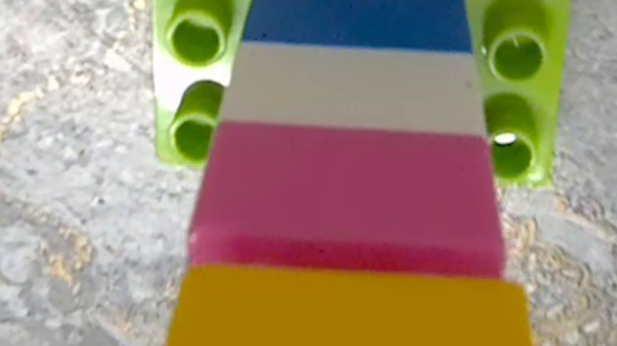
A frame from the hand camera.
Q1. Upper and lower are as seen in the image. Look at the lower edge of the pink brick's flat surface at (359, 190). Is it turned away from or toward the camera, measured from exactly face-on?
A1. toward

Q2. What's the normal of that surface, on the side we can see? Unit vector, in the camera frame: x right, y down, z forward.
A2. x=0.04, y=-0.82, z=-0.57

